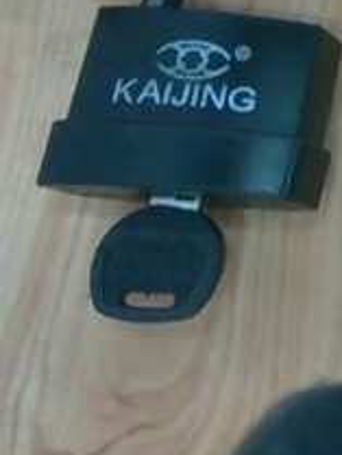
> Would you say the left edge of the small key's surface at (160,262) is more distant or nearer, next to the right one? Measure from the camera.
more distant
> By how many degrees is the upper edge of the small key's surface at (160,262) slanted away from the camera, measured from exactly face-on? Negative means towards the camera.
2
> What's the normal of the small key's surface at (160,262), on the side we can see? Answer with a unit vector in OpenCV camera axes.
x=-0.41, y=-0.06, z=-0.91
